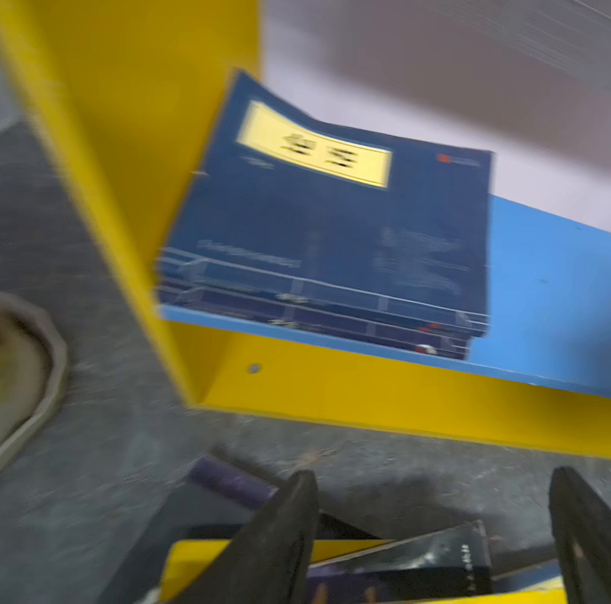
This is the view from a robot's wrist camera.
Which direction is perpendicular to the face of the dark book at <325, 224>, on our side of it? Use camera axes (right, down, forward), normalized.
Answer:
(-0.02, -0.38, -0.93)
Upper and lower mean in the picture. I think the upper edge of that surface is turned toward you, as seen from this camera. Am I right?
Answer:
No
